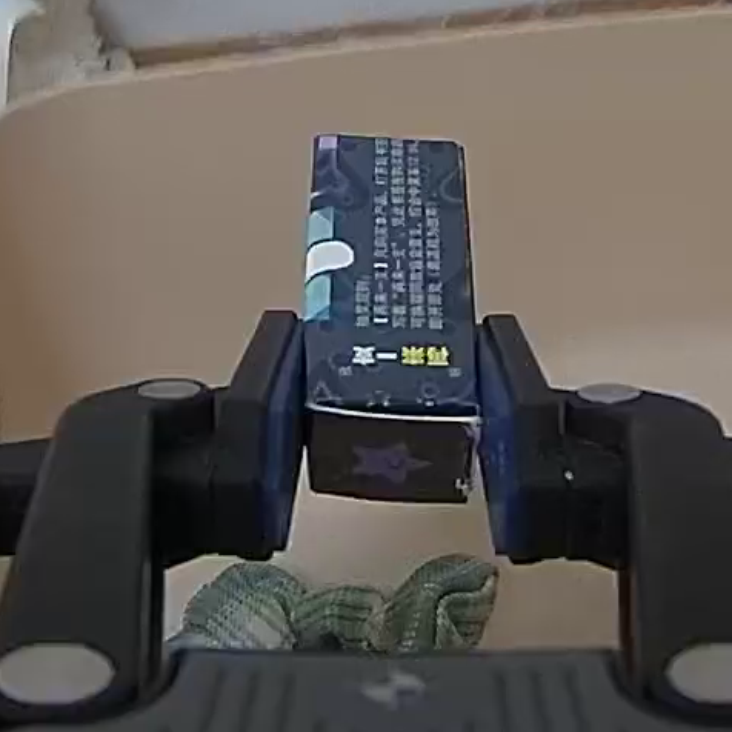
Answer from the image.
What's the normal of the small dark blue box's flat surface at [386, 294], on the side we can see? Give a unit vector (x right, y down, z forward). (0.04, -0.67, -0.74)
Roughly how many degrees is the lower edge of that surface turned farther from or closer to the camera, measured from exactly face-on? Closer to the camera by 45°.
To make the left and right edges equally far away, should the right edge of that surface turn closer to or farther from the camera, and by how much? Turn it closer to the camera by 4°.
